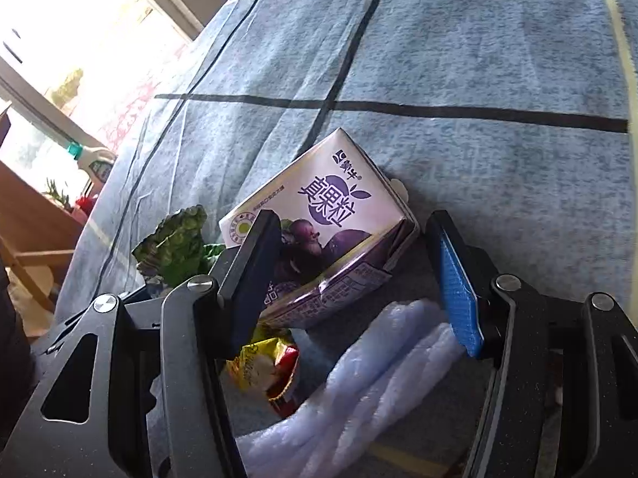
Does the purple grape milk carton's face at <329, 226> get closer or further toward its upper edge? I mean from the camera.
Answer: Further.
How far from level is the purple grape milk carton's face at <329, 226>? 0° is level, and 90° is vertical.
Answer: 6°.
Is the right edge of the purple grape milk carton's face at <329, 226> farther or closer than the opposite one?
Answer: Closer.
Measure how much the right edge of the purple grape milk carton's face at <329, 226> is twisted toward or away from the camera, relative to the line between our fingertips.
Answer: 22° toward.
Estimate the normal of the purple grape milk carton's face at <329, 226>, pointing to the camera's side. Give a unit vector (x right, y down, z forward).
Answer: x=-0.45, y=-0.20, z=-0.87
